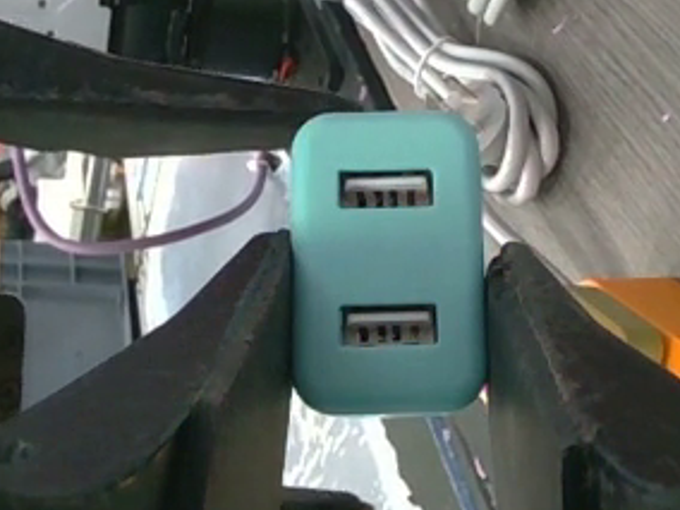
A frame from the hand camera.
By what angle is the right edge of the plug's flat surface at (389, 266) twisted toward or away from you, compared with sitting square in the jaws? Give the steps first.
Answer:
Normal (right, down, forward): x=-0.09, y=-0.03, z=-1.00
Line between the fingertips: x=1.00, y=0.00, z=-0.06
Result: toward me by 2 deg
